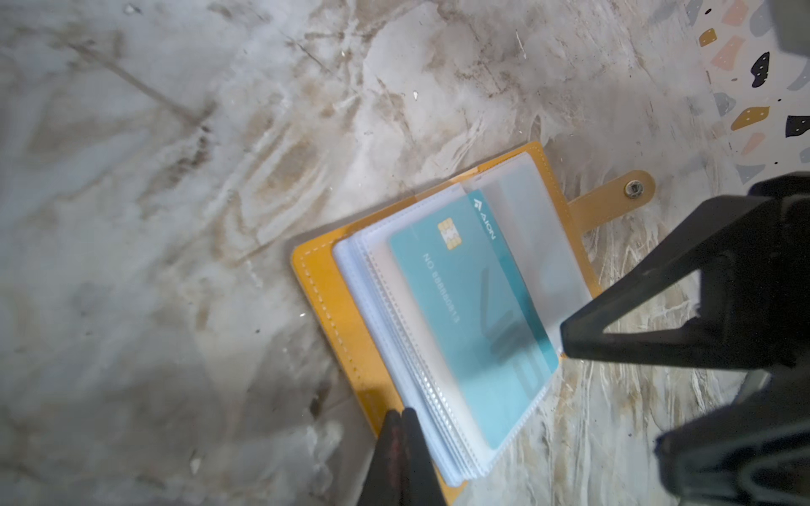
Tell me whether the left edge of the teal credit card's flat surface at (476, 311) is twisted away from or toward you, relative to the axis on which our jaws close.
Toward.

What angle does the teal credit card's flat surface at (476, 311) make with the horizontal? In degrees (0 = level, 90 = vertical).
1 deg.

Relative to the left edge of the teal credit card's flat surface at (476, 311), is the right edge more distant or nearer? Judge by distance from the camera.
More distant.

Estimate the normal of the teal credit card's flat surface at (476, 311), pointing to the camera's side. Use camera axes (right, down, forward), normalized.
x=0.52, y=-0.20, z=-0.83

